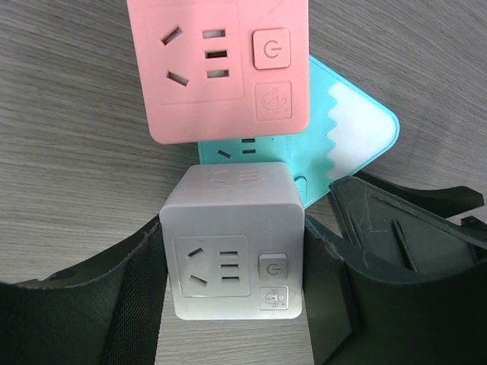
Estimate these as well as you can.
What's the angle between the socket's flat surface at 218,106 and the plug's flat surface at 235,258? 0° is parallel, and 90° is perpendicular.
3°.
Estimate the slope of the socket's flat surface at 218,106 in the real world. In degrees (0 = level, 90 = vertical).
23°.
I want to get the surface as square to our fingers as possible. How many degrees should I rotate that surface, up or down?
Turn it 30° down.
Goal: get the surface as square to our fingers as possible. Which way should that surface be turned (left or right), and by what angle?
0°.
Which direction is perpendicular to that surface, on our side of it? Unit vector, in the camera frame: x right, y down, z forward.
[0.01, 0.34, -0.94]
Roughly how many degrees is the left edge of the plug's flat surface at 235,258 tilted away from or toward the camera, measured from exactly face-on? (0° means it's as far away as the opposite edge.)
3° away from the camera.
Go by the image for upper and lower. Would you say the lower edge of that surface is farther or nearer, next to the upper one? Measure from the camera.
Farther.
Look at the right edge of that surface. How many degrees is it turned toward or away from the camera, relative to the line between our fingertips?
2° toward the camera.
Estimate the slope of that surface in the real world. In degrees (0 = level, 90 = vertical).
24°.
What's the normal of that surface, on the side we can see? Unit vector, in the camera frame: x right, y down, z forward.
[-0.02, 0.29, -0.96]
